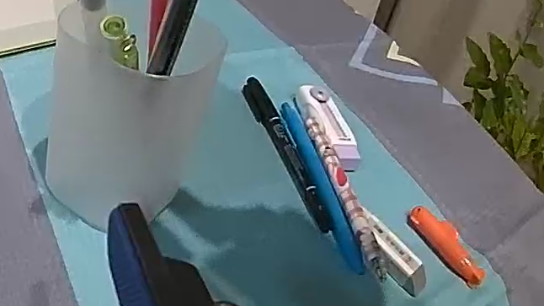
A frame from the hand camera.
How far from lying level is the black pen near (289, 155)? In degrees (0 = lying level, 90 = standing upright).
2 degrees

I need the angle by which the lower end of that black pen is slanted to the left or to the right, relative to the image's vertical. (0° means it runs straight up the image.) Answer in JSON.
{"direction": "right", "degrees": 28}

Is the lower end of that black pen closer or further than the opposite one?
closer

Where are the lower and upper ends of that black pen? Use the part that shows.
(327, 233) and (246, 79)

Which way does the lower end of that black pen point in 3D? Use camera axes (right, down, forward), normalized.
(0.38, 0.70, -0.61)

